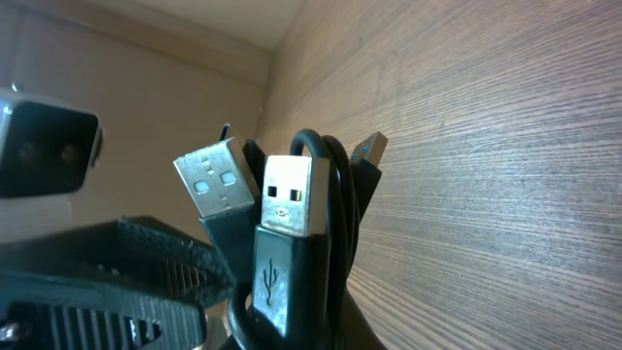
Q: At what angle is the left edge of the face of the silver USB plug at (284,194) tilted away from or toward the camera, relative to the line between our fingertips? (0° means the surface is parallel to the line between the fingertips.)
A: away from the camera by 35 degrees
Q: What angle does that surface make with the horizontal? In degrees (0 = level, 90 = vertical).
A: 31 degrees
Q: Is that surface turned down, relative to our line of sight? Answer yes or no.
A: no
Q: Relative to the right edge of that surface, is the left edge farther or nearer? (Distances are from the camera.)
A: farther
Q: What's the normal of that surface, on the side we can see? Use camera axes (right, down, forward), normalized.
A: x=-0.57, y=-0.21, z=-0.79
